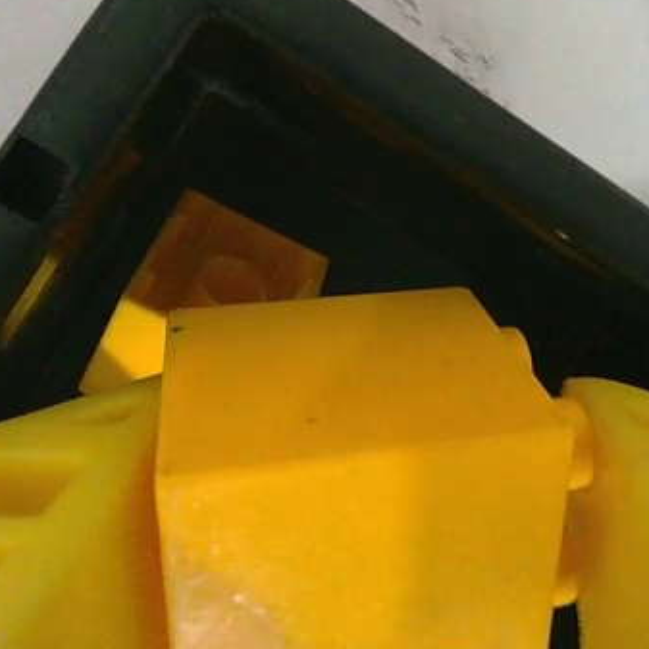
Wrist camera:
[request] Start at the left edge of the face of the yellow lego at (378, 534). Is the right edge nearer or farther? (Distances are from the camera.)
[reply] farther
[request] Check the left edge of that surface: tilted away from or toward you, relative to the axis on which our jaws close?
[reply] toward
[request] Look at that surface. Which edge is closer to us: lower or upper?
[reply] upper
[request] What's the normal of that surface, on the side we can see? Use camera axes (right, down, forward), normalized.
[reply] [0.16, 0.42, -0.89]
